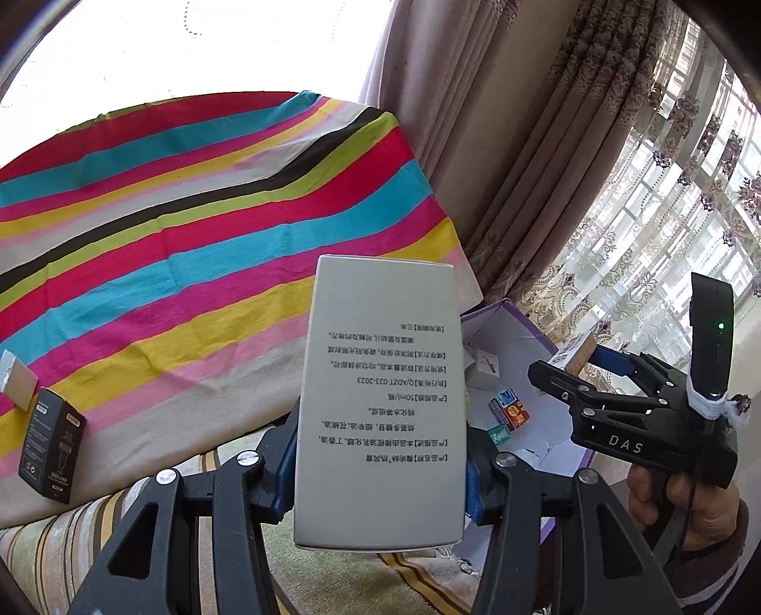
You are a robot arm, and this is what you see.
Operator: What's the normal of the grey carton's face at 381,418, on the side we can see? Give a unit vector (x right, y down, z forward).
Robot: x=0.12, y=-0.42, z=-0.90
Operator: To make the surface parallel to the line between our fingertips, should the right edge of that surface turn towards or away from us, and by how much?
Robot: turn it 5 degrees towards us
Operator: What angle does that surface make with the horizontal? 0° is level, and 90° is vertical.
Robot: 20 degrees
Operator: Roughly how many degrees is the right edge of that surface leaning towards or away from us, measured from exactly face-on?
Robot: 7 degrees away
